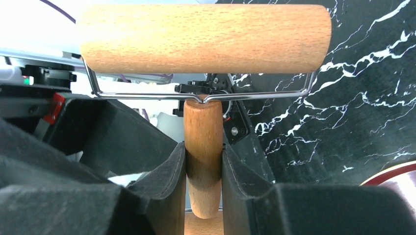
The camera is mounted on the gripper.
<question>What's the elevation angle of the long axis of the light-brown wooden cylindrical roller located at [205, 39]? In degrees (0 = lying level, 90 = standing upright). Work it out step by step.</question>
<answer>Ends: right [329, 43]; left [78, 37]
Axis, left to right (right, down, forward): (1.00, 0.02, 0.01)
Up: (-0.81, -0.03, -0.58)
Result: 55°</answer>
